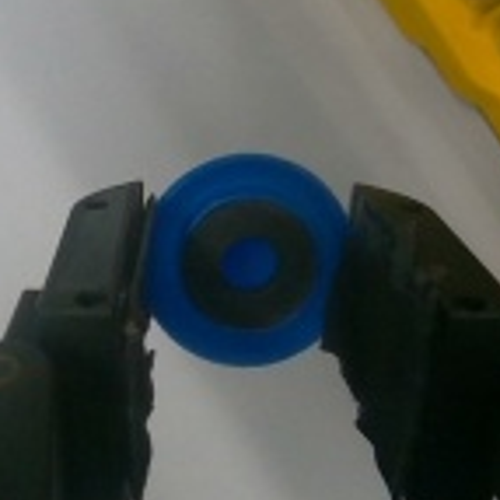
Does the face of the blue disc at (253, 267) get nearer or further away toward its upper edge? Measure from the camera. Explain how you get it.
Normal (right, down, forward): (0.16, 0.42, -0.89)
Result: Nearer.
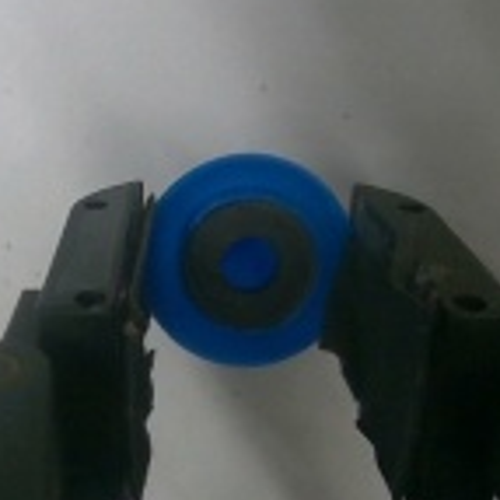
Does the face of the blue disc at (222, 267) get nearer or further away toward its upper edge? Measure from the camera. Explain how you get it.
Normal (right, down, forward): (0.11, 0.33, -0.94)
Result: Nearer.
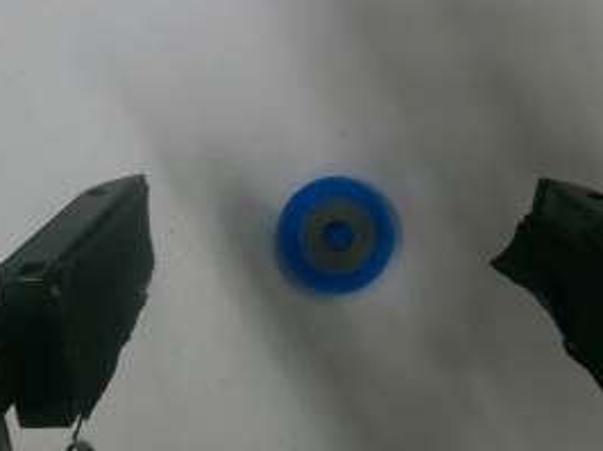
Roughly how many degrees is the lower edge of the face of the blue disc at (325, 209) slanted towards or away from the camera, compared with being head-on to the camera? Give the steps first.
Normal (right, down, forward): (0.00, 0.11, -0.99)
Result: 4 degrees away from the camera.
